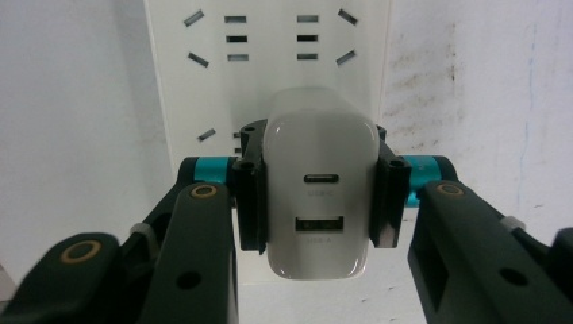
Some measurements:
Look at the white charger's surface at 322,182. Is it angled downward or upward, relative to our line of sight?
Down.

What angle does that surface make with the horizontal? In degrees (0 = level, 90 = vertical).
11°.

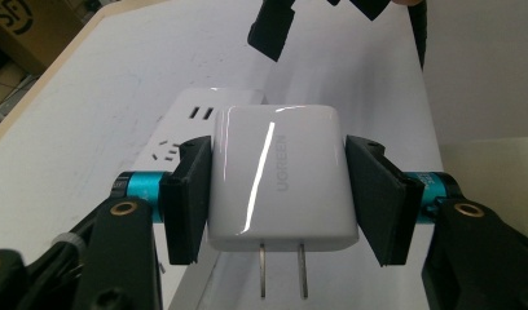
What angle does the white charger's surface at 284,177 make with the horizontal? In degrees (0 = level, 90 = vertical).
18°.

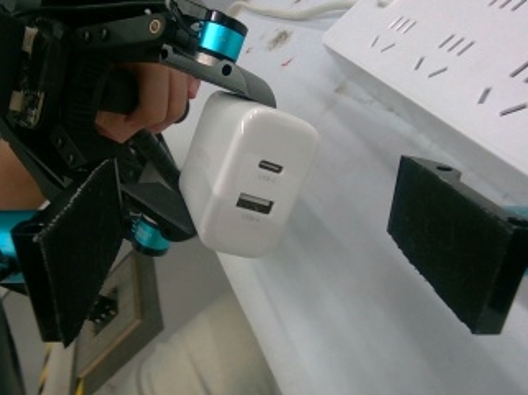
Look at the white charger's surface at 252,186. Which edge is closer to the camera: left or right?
Left.

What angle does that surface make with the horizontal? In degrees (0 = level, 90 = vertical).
76°.

